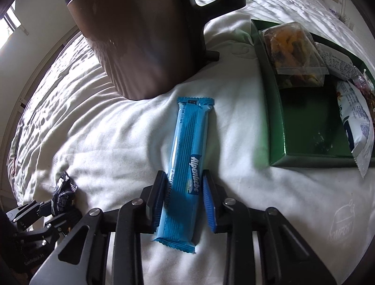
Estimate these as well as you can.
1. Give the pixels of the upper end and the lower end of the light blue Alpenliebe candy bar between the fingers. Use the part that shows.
column 195, row 95 and column 172, row 250
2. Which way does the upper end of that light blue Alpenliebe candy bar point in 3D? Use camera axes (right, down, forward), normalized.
[0.13, -0.93, 0.33]
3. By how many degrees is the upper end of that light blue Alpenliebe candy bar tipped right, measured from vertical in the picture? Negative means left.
8
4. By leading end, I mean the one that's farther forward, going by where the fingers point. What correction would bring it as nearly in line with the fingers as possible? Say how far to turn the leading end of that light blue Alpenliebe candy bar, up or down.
Turn it 54 deg down
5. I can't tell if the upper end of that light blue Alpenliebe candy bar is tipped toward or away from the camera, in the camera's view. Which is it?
Away
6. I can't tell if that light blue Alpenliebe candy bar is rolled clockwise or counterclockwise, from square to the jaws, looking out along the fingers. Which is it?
Clockwise
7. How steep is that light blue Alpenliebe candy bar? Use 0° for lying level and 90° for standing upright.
0 deg
